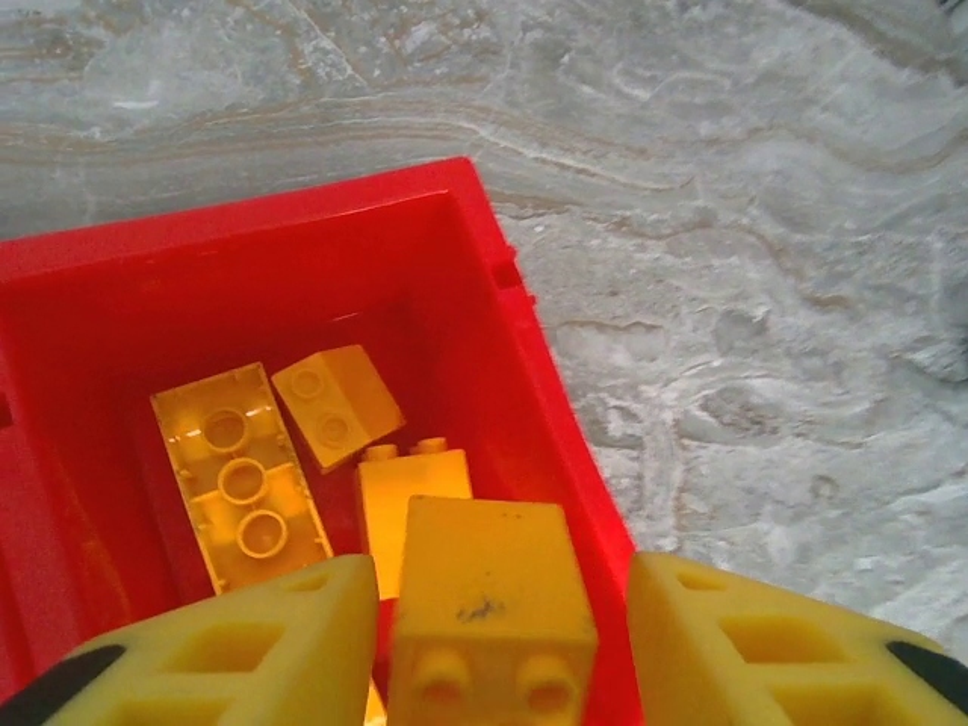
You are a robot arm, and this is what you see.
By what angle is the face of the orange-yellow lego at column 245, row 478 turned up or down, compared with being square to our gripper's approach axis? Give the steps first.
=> Normal (right, down, forward): x=0.30, y=-0.25, z=-0.92
Fingers: x=0.02, y=-0.43, z=0.90
Result: up by 40°
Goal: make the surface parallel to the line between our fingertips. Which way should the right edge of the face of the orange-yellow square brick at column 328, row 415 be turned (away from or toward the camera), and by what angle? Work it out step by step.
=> Normal (right, down, forward): x=0.21, y=-0.19, z=-0.96
Line between the fingertips: x=1.00, y=0.00, z=-0.03
Result: turn it toward the camera by 14°
